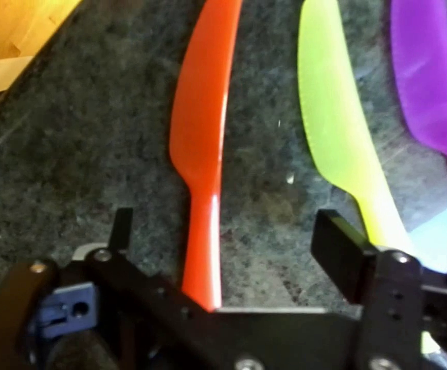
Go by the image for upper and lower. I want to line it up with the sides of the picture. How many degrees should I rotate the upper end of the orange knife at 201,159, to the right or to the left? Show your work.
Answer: Ends: upper 203,0; lower 200,310
Result: 0°
